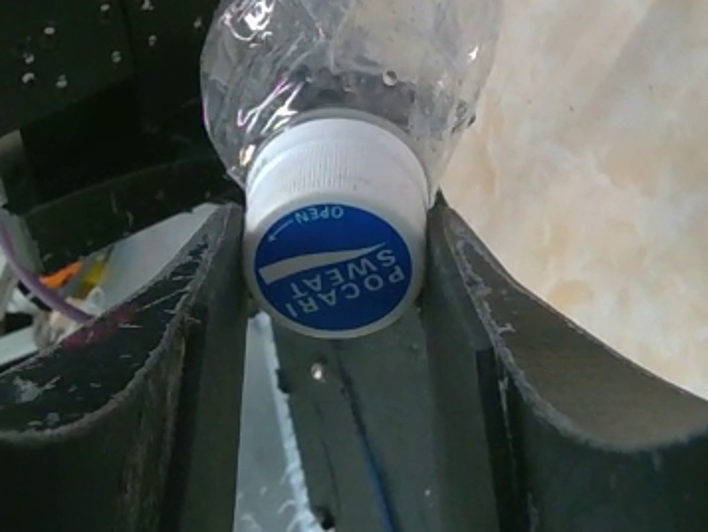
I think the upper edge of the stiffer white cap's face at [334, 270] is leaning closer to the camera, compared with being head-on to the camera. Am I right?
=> Yes
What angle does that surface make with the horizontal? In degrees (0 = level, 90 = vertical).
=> 70°
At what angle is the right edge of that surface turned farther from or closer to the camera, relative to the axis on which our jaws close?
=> Closer by 2°
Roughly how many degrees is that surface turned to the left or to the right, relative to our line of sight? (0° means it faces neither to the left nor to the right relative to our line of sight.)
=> Left by 4°
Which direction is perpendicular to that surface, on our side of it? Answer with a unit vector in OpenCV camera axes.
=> x=-0.04, y=0.51, z=-0.86
